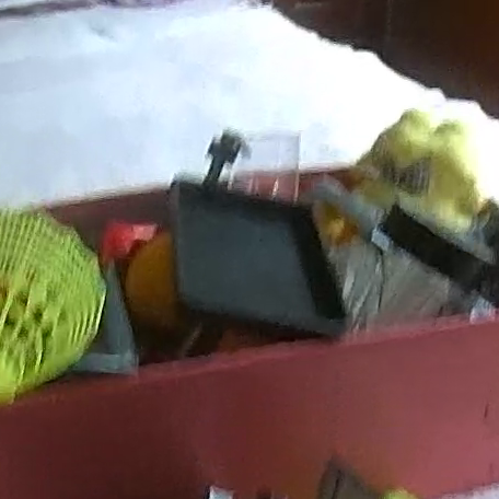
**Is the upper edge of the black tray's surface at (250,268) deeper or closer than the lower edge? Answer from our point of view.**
Deeper

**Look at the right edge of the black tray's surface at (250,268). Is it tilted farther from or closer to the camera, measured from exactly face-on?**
Farther

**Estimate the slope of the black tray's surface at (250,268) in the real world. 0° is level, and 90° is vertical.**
22 deg

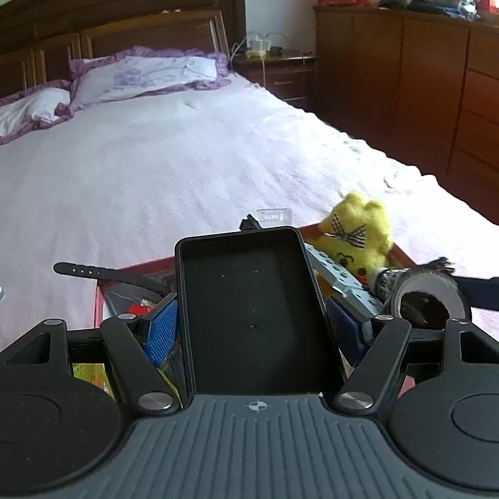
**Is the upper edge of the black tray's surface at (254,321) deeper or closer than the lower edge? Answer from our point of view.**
Deeper

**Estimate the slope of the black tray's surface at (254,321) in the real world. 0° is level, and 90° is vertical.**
15 deg

